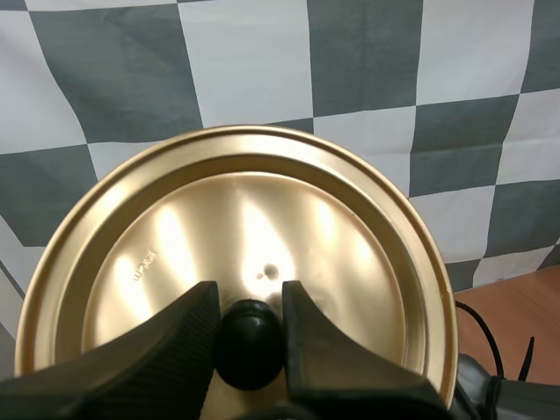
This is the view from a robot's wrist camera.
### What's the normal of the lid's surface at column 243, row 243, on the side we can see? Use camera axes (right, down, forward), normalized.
x=0.07, y=-0.18, z=-0.98

